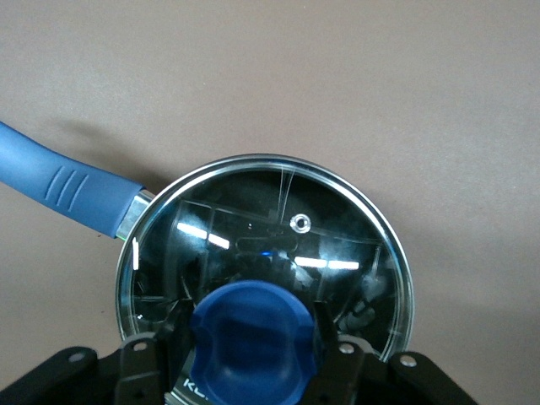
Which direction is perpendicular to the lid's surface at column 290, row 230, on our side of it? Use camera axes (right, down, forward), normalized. x=-0.07, y=0.04, z=-1.00
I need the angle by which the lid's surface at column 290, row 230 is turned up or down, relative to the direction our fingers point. 2° up.
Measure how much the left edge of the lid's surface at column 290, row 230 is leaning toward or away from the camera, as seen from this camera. 0°.
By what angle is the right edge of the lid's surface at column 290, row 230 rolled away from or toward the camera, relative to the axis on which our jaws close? 3° toward.
